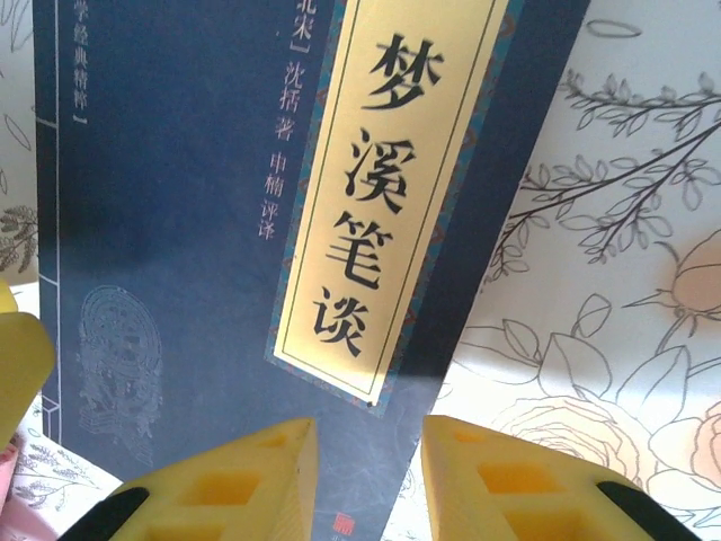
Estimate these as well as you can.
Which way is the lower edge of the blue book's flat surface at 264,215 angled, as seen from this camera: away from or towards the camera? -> Away.
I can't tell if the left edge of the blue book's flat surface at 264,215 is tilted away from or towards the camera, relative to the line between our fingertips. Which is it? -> Away.
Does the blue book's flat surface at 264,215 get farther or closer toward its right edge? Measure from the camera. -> Closer.
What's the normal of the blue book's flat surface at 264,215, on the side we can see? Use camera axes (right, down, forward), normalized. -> x=-0.38, y=0.27, z=-0.88
